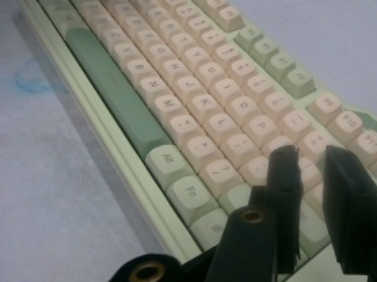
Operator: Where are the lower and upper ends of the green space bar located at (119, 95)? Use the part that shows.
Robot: (157, 151) and (74, 28)
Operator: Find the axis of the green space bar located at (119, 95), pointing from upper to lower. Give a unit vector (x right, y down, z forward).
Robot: [0.47, 0.66, -0.58]
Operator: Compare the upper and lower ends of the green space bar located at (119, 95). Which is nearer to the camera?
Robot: the lower end
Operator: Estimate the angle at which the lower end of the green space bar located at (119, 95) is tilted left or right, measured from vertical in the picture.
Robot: right by 34 degrees
